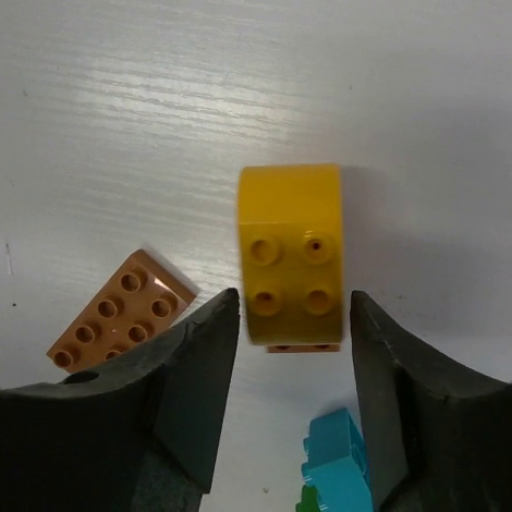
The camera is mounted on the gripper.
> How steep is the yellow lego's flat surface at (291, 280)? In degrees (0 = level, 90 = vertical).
3°
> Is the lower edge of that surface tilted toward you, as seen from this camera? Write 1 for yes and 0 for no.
0
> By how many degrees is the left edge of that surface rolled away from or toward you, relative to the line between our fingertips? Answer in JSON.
{"direction": "toward", "degrees": 1}
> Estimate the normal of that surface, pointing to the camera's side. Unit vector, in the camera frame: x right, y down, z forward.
[-0.11, 0.27, -0.96]
